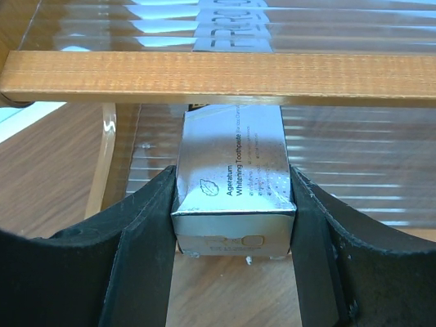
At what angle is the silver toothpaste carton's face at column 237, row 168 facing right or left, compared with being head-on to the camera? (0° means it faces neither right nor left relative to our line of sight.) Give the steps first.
Normal (right, down, forward): [-0.05, -0.49, -0.87]
Result: 0°

